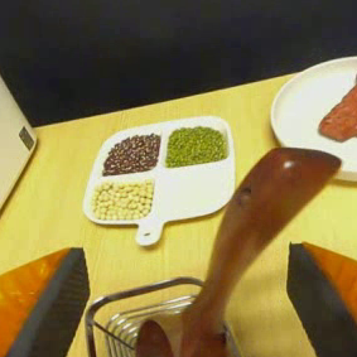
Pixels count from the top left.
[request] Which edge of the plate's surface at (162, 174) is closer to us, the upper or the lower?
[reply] Lower.
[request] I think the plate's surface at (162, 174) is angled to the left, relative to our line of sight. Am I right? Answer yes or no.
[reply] Yes.
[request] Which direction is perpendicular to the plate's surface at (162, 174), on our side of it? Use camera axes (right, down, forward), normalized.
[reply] (-0.26, -0.67, -0.69)
